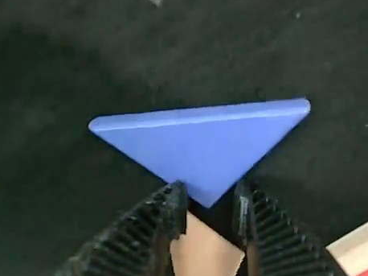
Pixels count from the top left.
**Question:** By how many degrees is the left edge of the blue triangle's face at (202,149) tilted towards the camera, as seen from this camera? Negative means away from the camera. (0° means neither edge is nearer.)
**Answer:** -2

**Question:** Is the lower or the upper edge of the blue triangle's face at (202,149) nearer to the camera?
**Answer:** the upper edge

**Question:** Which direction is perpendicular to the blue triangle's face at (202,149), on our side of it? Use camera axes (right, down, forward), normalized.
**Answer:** x=-0.07, y=0.44, z=-0.90

